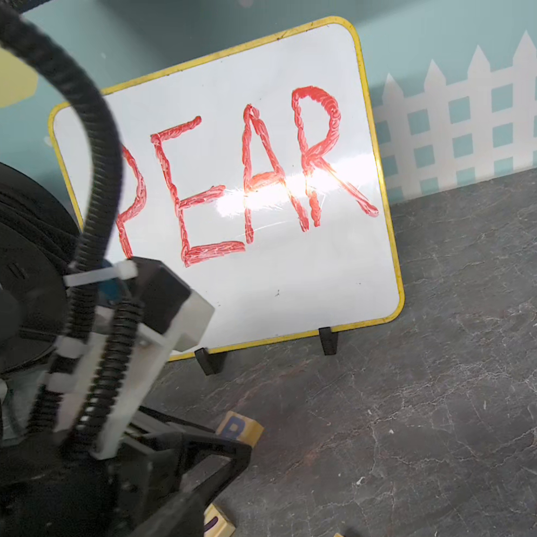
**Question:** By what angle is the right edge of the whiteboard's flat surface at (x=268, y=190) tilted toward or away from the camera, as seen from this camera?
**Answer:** 23° toward the camera

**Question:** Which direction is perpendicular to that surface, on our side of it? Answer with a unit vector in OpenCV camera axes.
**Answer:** (-0.40, 0.12, -0.91)

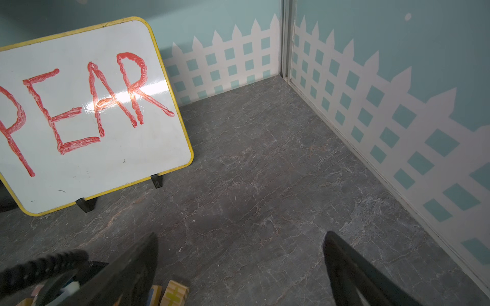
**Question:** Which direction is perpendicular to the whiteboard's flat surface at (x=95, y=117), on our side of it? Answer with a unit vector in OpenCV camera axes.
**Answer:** (0.20, 0.25, -0.95)

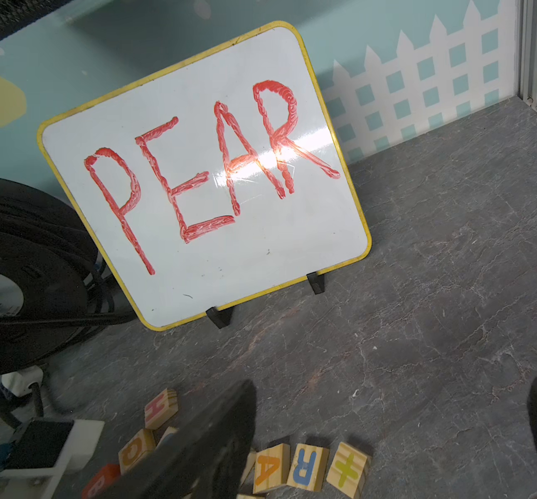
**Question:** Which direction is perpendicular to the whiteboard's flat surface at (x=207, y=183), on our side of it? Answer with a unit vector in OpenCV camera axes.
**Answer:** (-0.38, 0.27, -0.89)

